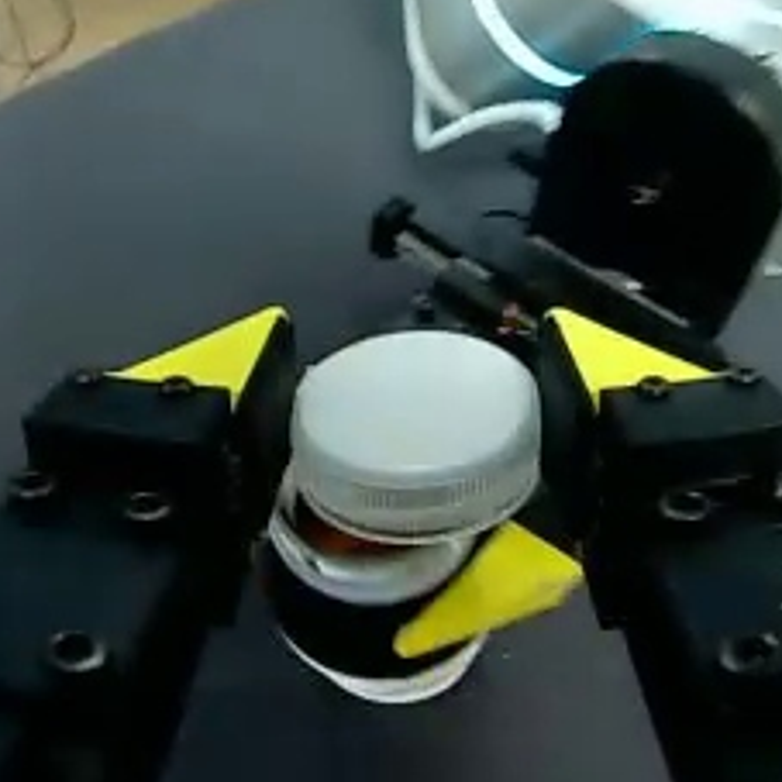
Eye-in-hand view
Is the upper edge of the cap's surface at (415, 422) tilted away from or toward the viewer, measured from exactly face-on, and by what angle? away from the viewer by 37°
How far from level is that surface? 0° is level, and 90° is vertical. 9°
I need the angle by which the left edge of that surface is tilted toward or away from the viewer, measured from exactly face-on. toward the viewer by 3°
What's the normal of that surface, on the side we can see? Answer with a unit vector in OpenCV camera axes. [0.02, -0.64, -0.77]
